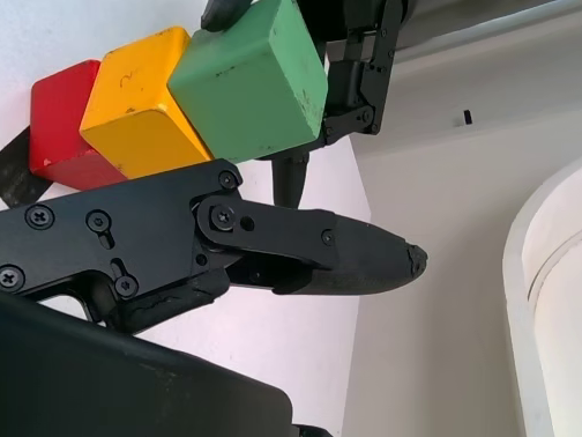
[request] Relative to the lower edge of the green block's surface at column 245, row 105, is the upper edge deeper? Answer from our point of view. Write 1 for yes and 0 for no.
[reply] 0
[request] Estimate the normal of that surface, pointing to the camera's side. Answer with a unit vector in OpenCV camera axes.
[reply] [-0.06, 0.78, -0.62]
